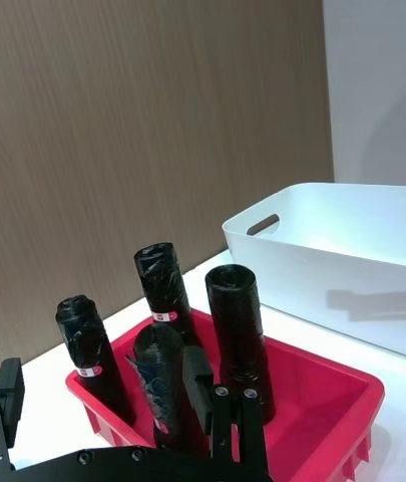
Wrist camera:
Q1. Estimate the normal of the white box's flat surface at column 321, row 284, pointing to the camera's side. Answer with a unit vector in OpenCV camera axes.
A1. [-0.69, 0.47, -0.56]

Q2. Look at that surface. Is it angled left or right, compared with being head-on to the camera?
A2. Left

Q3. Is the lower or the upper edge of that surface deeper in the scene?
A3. Lower

